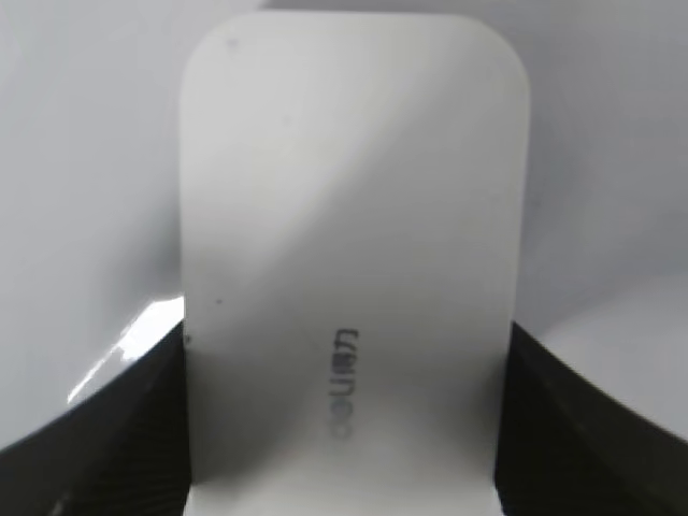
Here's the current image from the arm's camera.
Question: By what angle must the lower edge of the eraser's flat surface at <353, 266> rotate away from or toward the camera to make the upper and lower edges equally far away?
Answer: Turn it 12 degrees toward the camera

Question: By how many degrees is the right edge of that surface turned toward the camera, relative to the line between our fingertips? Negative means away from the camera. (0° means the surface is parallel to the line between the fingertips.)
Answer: 0

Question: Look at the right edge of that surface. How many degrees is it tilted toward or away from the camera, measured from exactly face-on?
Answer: 2 degrees away from the camera

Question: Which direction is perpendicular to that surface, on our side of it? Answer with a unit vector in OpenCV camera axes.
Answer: x=0.02, y=0.20, z=-0.98

